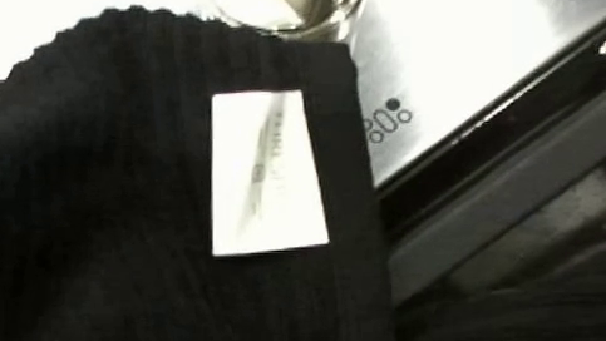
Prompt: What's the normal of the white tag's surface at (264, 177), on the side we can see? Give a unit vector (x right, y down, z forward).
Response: (0.30, -0.27, -0.92)

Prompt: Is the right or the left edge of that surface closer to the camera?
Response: left

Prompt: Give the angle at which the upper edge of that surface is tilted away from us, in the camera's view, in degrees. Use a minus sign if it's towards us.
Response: 16

